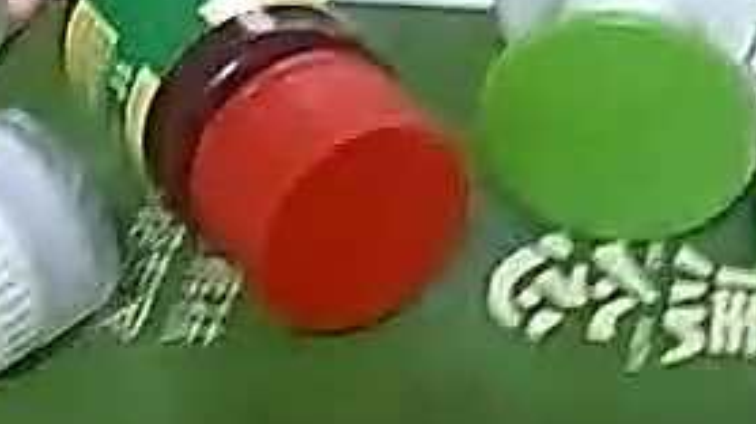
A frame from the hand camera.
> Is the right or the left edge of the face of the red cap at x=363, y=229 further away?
Right.
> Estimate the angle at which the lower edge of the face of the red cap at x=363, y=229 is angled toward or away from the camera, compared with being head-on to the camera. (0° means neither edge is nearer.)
Away by 37°.
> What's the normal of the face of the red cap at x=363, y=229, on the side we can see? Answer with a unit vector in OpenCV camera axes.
[0.40, 0.54, -0.74]
